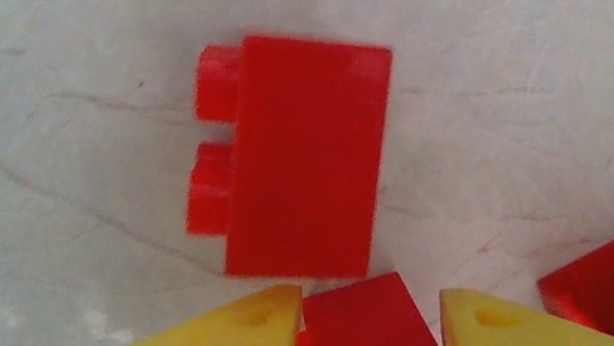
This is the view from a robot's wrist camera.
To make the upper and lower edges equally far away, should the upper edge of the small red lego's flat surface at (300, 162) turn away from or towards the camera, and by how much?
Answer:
Turn it 14° away from the camera.
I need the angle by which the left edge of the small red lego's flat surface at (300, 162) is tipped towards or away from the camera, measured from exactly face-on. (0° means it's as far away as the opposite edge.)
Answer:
5° towards.
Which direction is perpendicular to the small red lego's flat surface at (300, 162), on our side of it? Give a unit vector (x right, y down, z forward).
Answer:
x=0.10, y=0.27, z=-0.96
